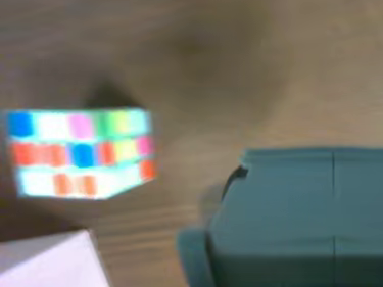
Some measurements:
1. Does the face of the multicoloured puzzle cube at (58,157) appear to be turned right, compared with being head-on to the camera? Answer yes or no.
no
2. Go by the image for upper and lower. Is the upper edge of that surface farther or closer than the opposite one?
closer
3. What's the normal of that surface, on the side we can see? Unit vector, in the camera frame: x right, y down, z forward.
x=-0.45, y=0.16, z=-0.88
